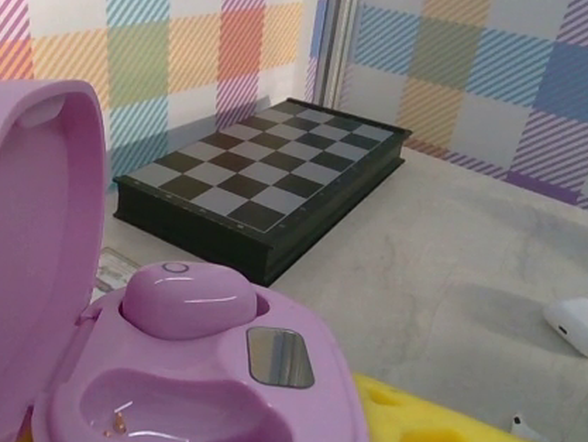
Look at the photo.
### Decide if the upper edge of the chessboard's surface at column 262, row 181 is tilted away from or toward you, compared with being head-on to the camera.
Away from me

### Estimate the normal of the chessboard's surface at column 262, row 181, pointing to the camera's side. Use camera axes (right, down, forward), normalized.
x=0.14, y=-0.86, z=-0.50

